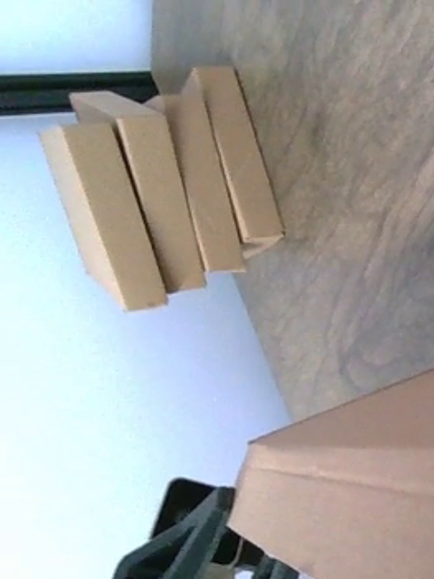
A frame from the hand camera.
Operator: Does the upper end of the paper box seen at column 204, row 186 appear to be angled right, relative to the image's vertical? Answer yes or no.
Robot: no
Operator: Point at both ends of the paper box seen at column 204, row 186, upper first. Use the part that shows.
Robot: column 180, row 90 and column 227, row 273
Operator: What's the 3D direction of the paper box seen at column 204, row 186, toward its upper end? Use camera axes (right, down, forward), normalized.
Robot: x=-0.21, y=-0.96, z=-0.18
